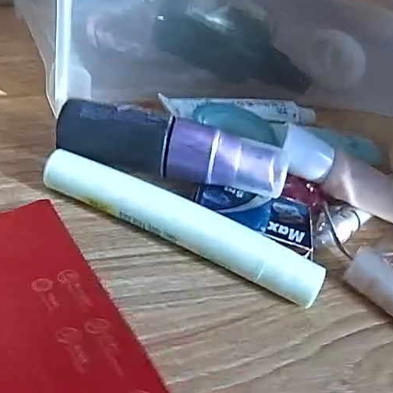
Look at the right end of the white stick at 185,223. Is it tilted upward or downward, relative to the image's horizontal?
down
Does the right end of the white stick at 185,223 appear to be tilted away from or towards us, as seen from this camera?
towards
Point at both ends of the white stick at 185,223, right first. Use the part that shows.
319,291 and 45,164
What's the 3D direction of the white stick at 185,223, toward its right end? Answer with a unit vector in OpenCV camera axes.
(0.90, 0.39, -0.17)
